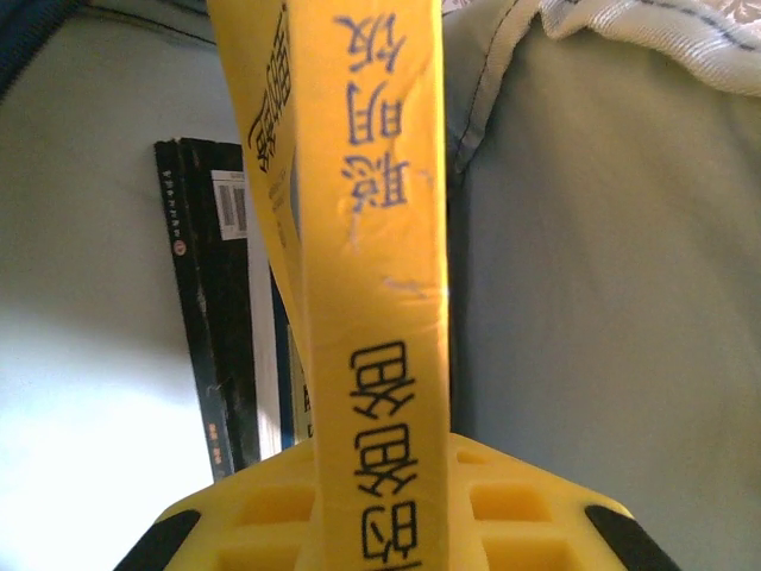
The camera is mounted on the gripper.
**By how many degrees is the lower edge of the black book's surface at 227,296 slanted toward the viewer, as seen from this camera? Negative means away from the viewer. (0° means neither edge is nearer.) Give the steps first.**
Normal (right, down, forward): (0.72, -0.03, -0.69)
Result: 1

